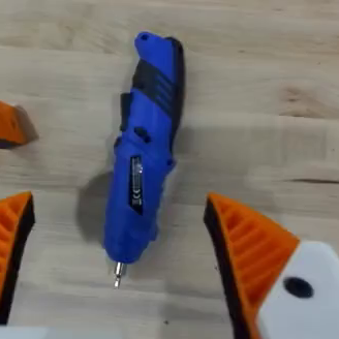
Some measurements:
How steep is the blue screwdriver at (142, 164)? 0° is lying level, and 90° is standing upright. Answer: 2°
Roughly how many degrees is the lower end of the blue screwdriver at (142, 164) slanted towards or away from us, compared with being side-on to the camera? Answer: 3° towards
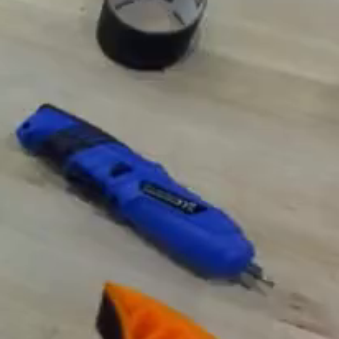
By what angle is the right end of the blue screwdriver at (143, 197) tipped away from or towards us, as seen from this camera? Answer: 9° towards
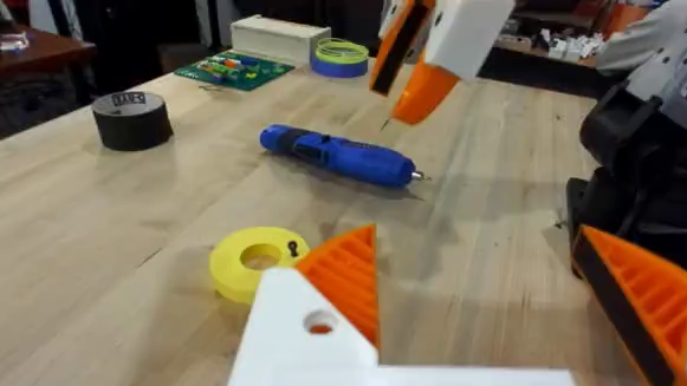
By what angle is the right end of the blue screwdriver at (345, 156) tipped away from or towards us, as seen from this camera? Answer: 24° towards
